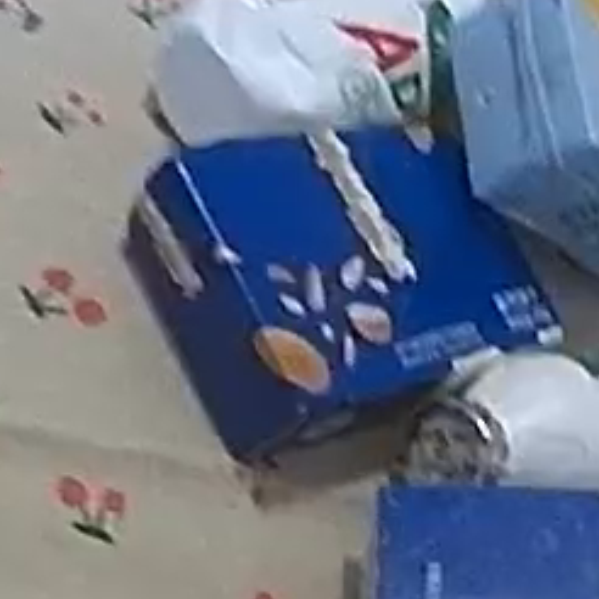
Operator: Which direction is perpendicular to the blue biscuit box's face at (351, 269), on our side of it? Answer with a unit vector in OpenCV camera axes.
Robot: x=0.55, y=-0.51, z=-0.66
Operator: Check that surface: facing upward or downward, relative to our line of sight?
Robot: Upward
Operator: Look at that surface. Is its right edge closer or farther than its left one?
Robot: Farther
